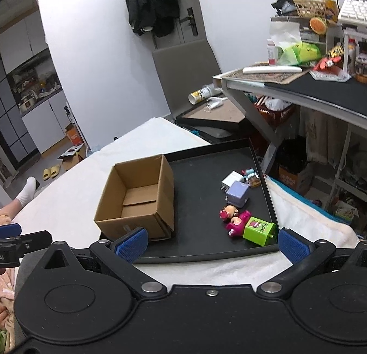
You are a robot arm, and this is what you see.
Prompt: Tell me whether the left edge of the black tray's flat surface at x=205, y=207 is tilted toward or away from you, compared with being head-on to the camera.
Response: away

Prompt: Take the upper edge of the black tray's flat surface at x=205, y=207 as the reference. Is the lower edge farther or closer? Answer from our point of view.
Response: closer

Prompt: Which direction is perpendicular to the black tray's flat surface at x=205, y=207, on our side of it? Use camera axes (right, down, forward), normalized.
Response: x=-0.27, y=-0.70, z=-0.66

